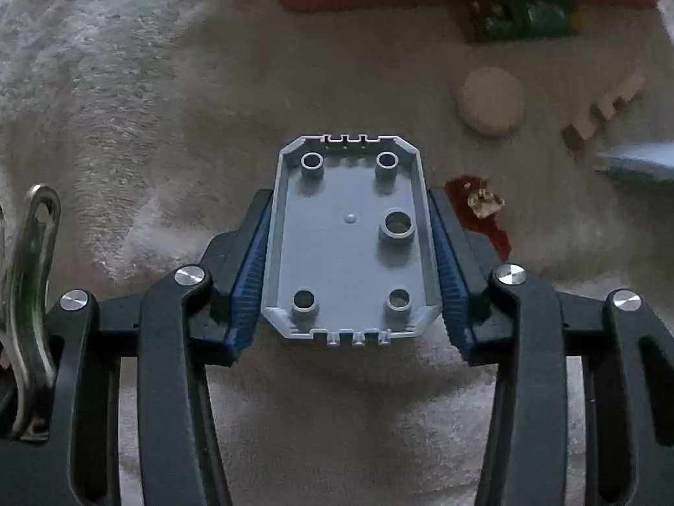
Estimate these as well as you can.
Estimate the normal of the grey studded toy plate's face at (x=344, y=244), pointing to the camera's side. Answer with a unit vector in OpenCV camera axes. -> x=-0.02, y=-0.40, z=-0.92
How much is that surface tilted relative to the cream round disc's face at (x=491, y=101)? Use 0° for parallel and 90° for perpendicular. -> 20 degrees
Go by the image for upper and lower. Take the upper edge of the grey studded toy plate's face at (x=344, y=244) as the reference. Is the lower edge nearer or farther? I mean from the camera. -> nearer
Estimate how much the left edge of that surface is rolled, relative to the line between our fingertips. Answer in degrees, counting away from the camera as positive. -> 0
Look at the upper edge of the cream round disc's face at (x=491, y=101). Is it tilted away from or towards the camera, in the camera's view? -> away
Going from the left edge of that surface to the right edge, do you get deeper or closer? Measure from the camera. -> deeper
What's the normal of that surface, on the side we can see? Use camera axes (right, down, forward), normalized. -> x=0.08, y=-0.08, z=-0.99
